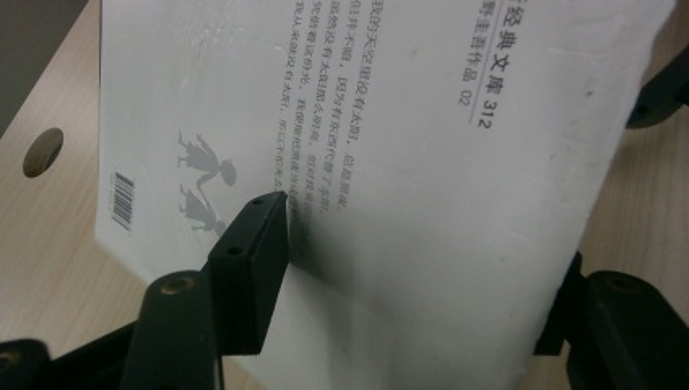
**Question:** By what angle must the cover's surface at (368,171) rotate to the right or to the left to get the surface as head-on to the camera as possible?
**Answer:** turn it right by 30 deg

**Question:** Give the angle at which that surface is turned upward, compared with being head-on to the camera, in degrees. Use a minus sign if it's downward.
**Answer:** -2

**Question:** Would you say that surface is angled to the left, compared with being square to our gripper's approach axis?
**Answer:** yes

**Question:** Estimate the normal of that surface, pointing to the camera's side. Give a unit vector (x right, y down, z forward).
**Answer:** x=-0.56, y=0.08, z=-0.82

